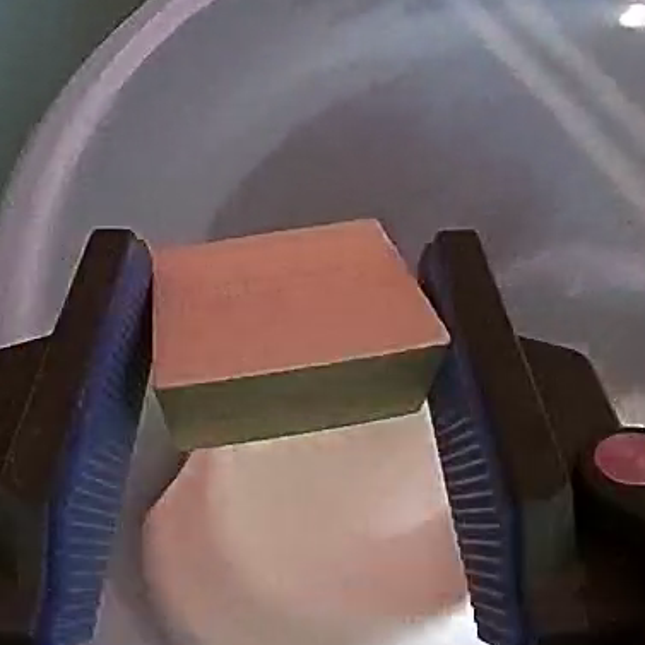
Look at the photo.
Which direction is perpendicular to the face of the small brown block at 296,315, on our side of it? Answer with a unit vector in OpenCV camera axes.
x=-0.08, y=-0.80, z=-0.59
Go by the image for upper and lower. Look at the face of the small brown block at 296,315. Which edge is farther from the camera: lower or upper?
Upper.
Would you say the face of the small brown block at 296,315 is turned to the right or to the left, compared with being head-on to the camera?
Left.
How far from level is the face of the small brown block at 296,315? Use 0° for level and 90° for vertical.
26 degrees.
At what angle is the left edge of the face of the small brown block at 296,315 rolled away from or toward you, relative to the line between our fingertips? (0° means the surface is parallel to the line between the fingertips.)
6 degrees away.
